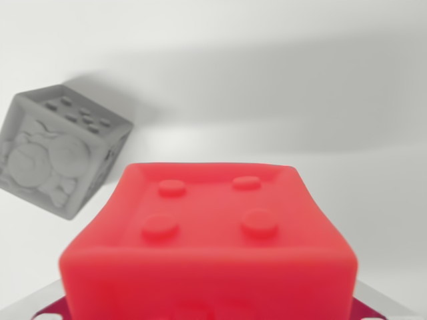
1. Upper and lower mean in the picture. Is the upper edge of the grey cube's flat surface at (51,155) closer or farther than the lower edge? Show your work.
Normal (right, down, forward): (-0.03, 0.30, -0.95)
Result: Closer
